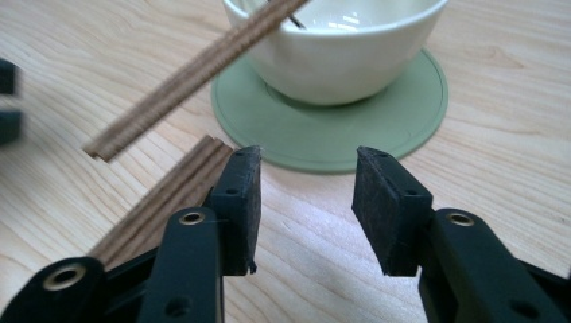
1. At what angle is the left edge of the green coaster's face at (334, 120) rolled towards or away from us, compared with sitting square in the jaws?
4 degrees away from us
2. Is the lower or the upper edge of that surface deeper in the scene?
the upper edge
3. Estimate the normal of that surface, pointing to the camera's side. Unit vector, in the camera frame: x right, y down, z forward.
x=-0.06, y=-0.58, z=-0.82
